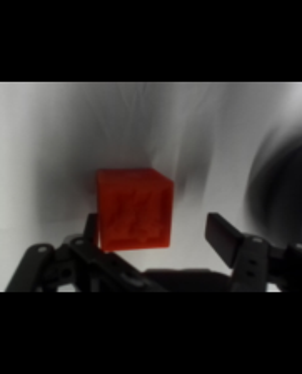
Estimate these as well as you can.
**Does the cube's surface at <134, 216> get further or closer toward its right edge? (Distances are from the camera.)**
Further

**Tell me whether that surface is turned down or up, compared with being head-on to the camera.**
Down

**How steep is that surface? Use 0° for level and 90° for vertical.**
1 deg

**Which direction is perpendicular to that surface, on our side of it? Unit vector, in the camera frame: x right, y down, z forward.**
x=0.26, y=0.25, z=-0.93

